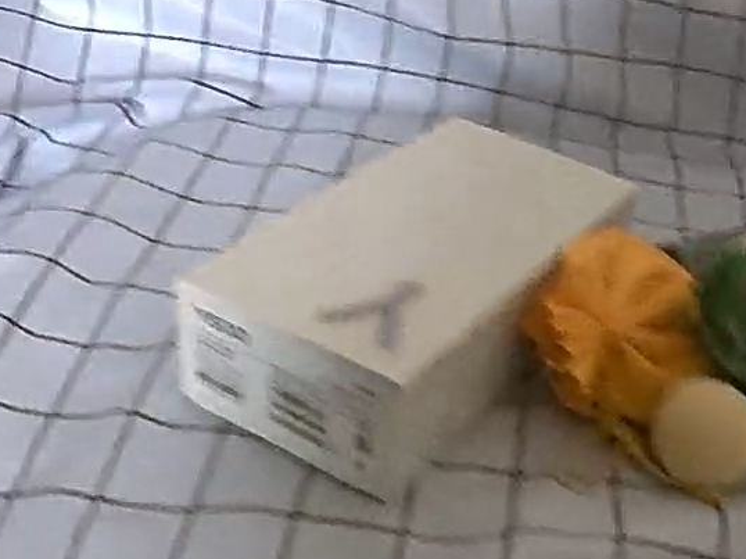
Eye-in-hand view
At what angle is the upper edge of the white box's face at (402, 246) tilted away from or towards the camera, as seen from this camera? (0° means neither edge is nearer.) away from the camera by 58 deg
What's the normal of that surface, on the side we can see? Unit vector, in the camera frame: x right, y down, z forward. (0.07, -0.83, -0.55)
